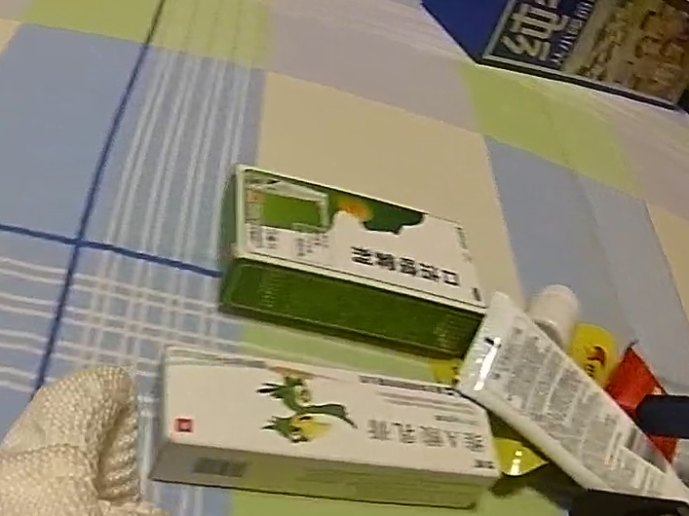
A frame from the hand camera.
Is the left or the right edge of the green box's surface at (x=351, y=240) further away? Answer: The right edge
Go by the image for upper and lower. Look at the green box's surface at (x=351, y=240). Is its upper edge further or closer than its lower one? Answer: Further
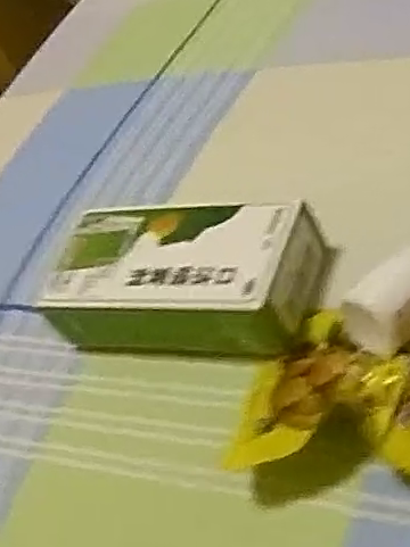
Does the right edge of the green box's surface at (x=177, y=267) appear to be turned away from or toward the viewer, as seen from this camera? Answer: Toward the viewer
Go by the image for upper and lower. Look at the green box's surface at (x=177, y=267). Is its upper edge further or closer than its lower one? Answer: Further
